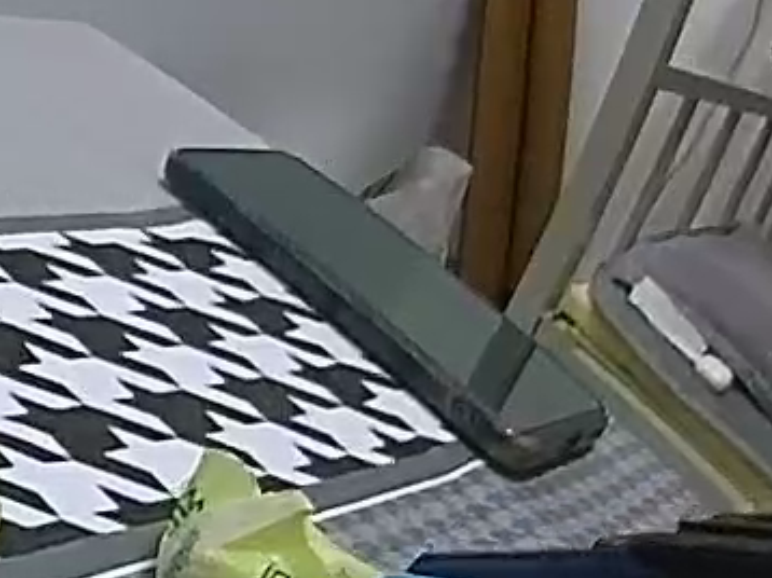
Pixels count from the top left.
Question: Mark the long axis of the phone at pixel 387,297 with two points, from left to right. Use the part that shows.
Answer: 184,139 and 579,466

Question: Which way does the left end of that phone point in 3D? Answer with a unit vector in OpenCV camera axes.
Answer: x=-0.73, y=-0.55, z=0.41

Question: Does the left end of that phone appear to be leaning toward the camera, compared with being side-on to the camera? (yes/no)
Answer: no

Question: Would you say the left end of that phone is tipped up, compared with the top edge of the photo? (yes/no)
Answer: yes

